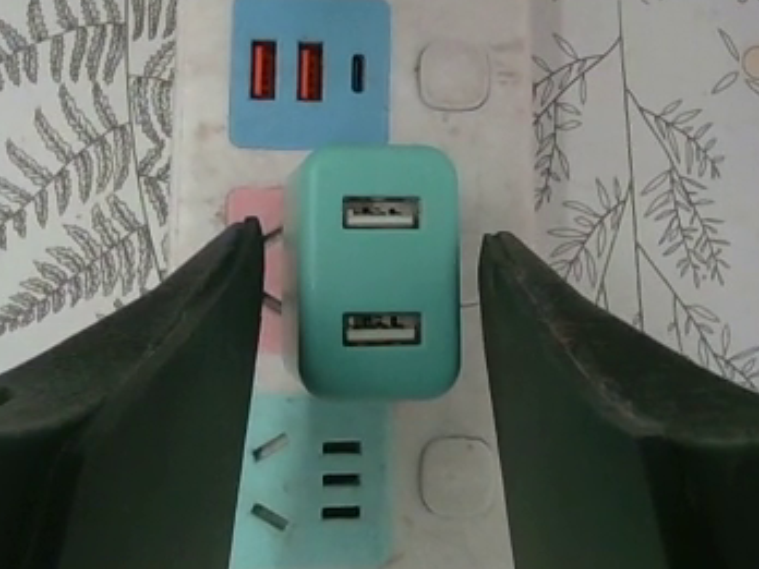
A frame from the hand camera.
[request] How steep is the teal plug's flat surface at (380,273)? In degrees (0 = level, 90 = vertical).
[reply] 2°
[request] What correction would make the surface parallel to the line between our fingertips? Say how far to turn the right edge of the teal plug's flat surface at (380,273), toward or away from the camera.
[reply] Turn it 10° toward the camera
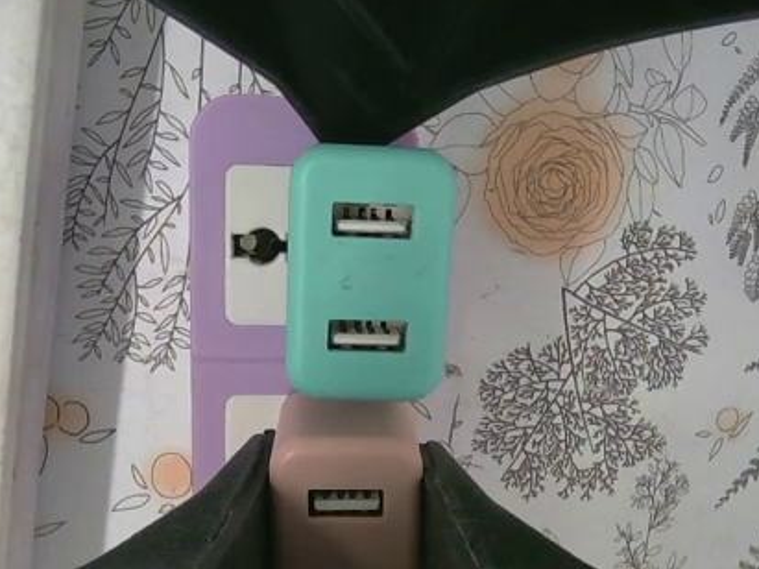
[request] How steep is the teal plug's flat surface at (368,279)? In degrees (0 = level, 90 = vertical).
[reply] 4°
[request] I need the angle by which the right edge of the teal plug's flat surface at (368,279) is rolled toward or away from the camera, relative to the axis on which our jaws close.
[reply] 5° away
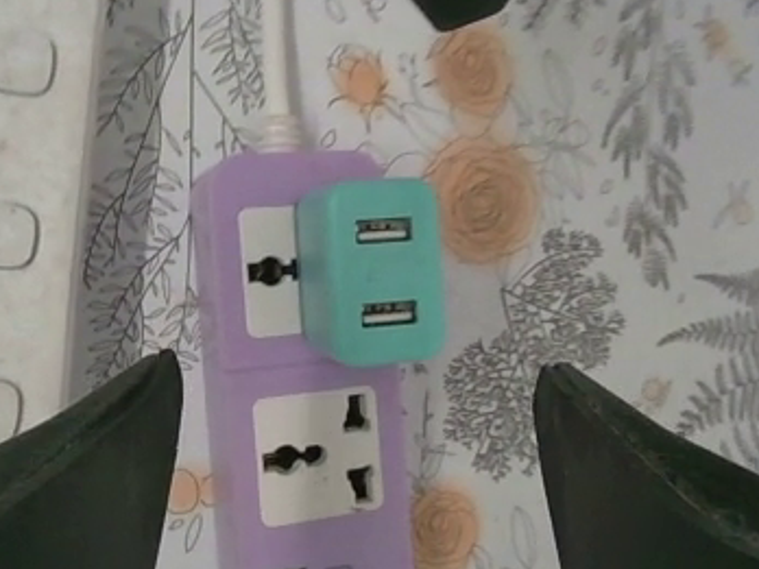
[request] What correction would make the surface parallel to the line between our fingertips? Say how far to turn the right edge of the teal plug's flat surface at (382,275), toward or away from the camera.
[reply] Turn it 15° toward the camera
